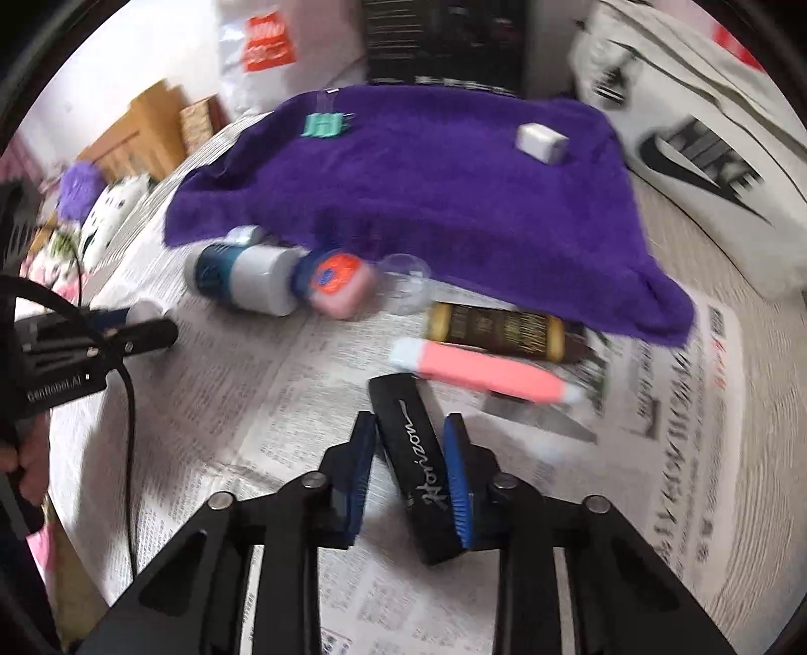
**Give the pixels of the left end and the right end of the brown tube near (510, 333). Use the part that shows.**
(427, 319) and (592, 347)

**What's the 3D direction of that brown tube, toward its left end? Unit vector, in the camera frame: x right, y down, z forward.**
[-0.97, -0.15, 0.19]

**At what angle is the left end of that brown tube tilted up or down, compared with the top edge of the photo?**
Up by 10°

